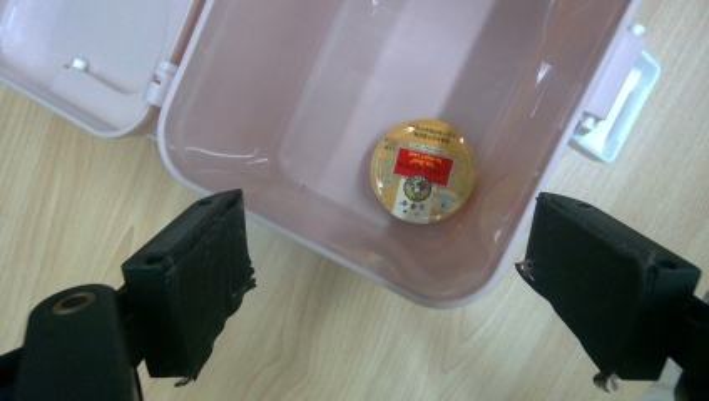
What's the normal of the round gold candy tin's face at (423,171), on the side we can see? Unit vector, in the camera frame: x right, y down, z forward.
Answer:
[-0.16, 0.02, -0.99]
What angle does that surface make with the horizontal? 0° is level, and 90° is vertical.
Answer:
2 deg
